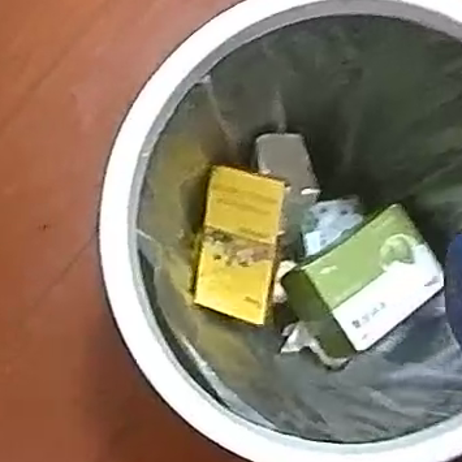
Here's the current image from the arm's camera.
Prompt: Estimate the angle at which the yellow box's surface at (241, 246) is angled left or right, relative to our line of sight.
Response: 28 deg left

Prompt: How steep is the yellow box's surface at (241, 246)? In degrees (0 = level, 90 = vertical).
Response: 34 deg

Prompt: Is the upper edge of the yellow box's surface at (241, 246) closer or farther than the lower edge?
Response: closer

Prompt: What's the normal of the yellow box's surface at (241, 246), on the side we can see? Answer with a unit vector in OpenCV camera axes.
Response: x=-0.47, y=0.17, z=-0.87

